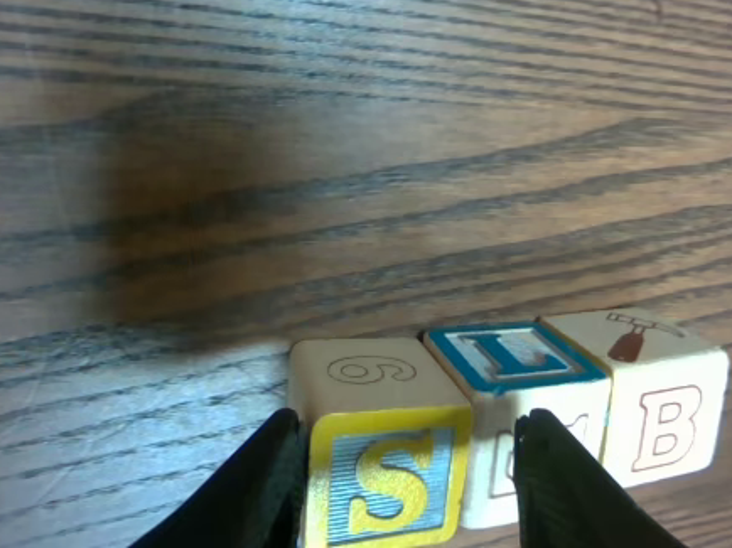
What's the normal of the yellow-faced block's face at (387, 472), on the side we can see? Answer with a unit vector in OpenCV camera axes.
[0.23, 0.24, -0.94]

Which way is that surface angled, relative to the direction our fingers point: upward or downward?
upward

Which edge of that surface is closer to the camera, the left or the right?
the left edge

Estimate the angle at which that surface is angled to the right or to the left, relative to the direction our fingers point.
18 degrees to the right

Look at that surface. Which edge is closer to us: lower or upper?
the upper edge

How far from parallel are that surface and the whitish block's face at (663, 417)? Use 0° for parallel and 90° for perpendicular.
2 degrees

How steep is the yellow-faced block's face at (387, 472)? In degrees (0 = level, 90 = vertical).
3 degrees

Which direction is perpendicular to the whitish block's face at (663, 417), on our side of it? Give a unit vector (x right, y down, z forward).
[0.23, 0.27, -0.94]

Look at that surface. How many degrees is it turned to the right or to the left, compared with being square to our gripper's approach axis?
18 degrees to the right

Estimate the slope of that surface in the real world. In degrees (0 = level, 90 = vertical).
2 degrees

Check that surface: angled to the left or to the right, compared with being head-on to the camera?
to the right

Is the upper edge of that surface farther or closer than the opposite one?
closer

